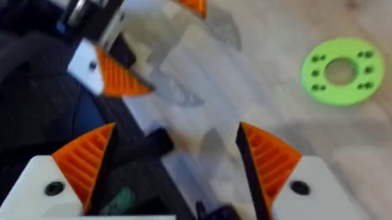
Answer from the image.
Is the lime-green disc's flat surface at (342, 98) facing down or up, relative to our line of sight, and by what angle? 2 deg up
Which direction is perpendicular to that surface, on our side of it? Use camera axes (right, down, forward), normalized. (-0.33, 0.01, -0.94)
